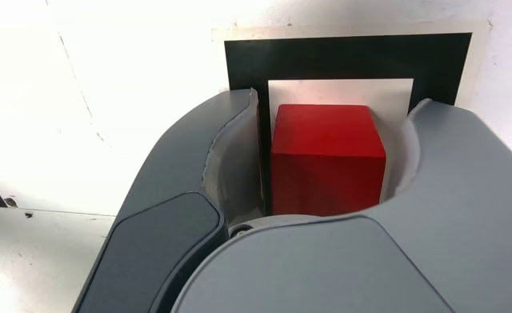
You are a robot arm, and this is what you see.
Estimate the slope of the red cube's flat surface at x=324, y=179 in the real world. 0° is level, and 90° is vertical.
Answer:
3 deg
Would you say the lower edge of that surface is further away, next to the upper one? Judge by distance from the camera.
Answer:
yes
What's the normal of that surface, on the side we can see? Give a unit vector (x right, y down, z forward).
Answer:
x=-0.17, y=0.52, z=-0.84
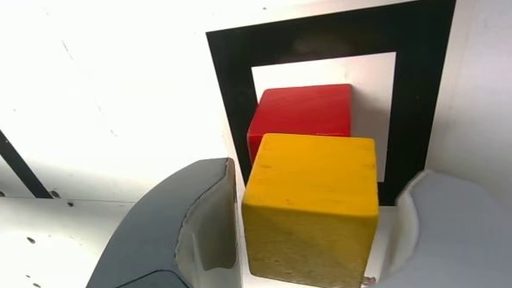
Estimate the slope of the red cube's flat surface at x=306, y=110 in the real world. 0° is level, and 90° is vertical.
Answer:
88 deg
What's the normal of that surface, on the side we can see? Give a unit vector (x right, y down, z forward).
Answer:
x=-0.15, y=-0.80, z=-0.58
